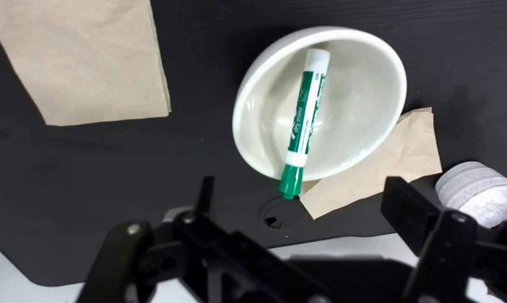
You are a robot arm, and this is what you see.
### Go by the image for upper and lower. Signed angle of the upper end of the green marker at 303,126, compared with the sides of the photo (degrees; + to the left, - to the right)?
-13

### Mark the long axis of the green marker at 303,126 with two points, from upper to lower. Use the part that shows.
320,49 and 287,198

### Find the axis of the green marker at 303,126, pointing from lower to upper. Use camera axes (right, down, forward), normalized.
(0.20, -0.97, -0.13)

